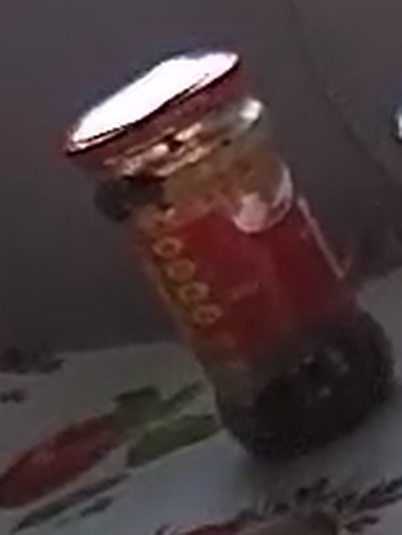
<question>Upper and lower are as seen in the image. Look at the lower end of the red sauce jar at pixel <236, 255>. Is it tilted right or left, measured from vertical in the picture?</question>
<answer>right</answer>
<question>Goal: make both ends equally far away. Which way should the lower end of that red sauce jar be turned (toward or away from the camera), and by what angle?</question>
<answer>turn it 15 degrees toward the camera</answer>
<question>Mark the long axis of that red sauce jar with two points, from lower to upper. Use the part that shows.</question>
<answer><331, 438> and <141, 73></answer>
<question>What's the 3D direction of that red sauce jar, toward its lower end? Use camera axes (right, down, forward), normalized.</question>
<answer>x=0.45, y=0.85, z=0.25</answer>
